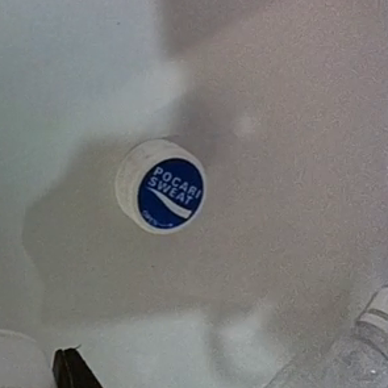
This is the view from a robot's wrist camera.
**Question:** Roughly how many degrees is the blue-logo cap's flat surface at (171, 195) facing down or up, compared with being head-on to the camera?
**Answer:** 19° down

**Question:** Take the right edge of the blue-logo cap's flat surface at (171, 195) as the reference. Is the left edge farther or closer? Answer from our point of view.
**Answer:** closer

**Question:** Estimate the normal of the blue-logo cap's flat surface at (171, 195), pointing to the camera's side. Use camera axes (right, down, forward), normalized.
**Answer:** [0.45, 0.29, -0.84]

